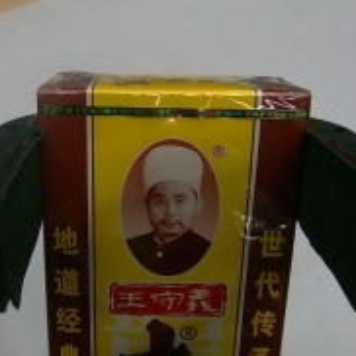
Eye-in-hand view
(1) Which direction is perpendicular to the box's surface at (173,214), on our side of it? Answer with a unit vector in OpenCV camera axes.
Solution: (0.10, 0.31, -0.94)
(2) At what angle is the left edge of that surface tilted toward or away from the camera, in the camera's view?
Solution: Toward the camera by 5°
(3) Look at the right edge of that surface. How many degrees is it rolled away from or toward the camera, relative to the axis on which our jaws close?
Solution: Toward the camera by 1°
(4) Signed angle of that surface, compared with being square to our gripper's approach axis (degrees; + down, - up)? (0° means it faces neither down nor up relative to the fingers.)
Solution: -7
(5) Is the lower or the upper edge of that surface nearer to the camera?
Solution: The upper edge
